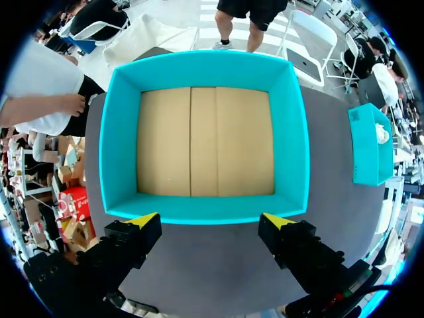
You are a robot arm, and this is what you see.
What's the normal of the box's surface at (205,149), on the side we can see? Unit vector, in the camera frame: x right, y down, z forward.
x=0.02, y=-0.02, z=-1.00

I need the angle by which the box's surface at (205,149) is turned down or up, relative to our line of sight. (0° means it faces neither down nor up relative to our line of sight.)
5 deg up

